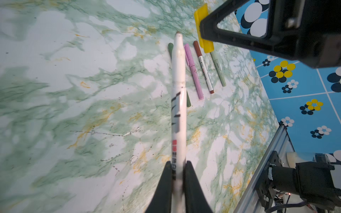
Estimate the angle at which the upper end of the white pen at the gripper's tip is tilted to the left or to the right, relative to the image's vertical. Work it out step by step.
Ends: upper 179,31; lower 178,212
Result: 0 deg.
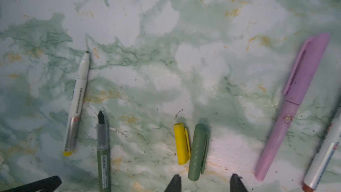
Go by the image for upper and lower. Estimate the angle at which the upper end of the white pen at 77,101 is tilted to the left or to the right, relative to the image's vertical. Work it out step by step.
Ends: upper 87,50; lower 66,156
Result: 11 deg right.
